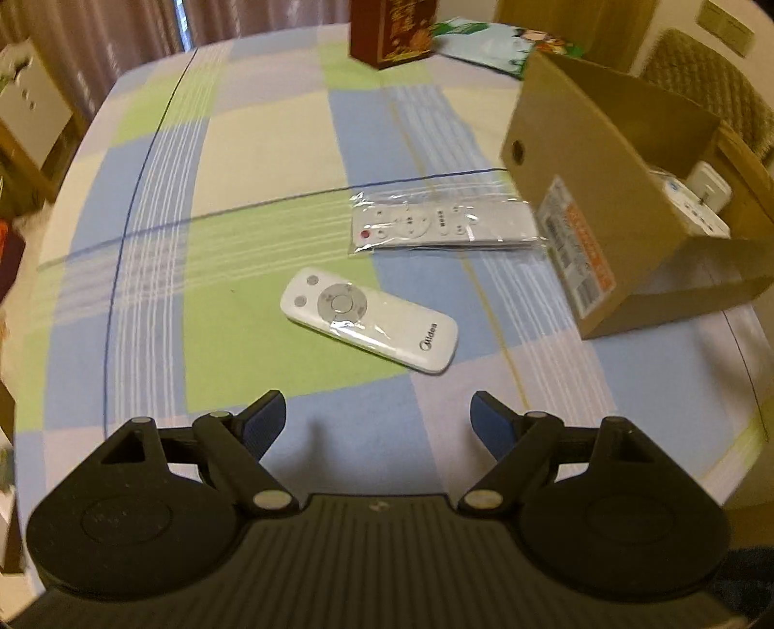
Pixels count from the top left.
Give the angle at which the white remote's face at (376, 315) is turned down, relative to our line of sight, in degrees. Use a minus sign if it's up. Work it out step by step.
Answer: Normal (right, down, forward): (0.05, -0.41, -0.91)
Result: -24
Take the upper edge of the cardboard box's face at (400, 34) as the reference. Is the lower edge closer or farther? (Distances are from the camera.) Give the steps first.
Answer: Normal (right, down, forward): (0.64, 0.71, -0.31)
Result: Farther.
